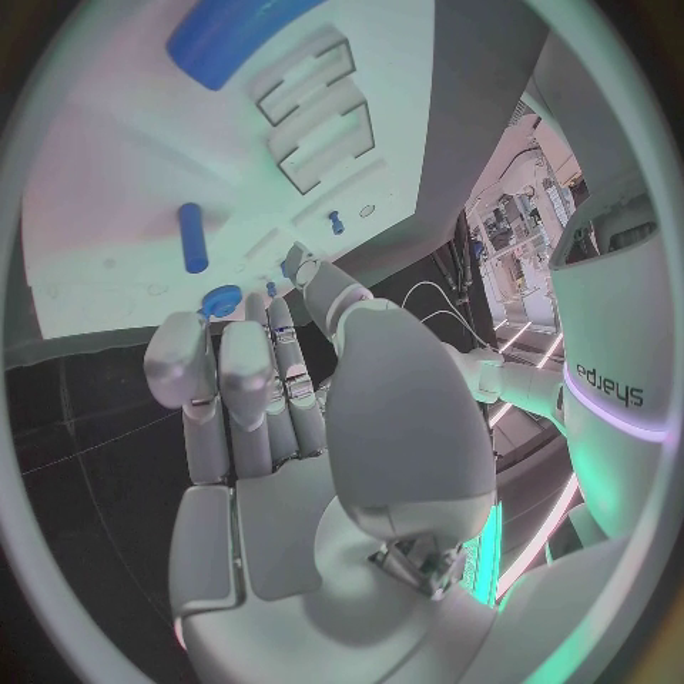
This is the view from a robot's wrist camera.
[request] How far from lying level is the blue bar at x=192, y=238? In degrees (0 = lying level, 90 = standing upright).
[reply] 88°.
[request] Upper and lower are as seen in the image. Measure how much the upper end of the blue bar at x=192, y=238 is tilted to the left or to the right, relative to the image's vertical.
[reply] To the left by 7°.
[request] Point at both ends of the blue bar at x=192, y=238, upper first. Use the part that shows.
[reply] x=188, y=203 and x=197, y=273
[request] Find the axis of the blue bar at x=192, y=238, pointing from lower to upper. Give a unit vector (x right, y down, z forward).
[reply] (-0.41, -0.91, 0.04)
